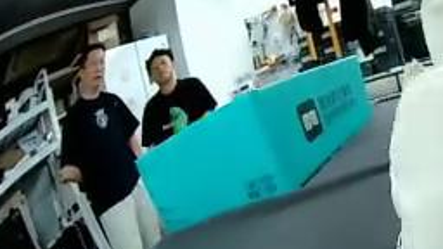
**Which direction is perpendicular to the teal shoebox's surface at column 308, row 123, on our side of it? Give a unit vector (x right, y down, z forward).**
x=0.65, y=-0.30, z=-0.69

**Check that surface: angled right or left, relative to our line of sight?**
Right

